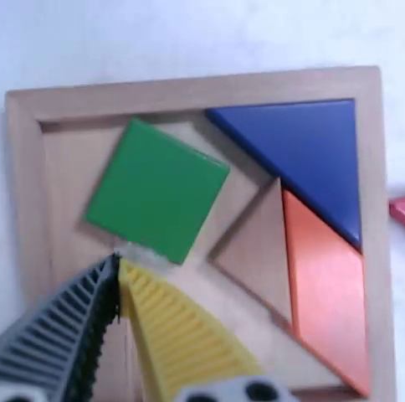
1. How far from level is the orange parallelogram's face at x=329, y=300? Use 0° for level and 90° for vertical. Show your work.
Normal (right, down, forward): x=0.22, y=0.10, z=-0.97
Up: x=0.20, y=0.04, z=-0.98
Result: 4 degrees.
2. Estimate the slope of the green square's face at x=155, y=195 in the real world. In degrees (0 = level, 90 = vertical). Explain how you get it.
Normal (right, down, forward): x=0.16, y=0.07, z=-0.98
Up: x=0.20, y=0.04, z=-0.98
Result: 3 degrees.
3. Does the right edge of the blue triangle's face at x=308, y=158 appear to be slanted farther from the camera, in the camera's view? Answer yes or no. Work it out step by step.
Normal (right, down, forward): x=0.15, y=0.08, z=-0.99
Result: Yes.
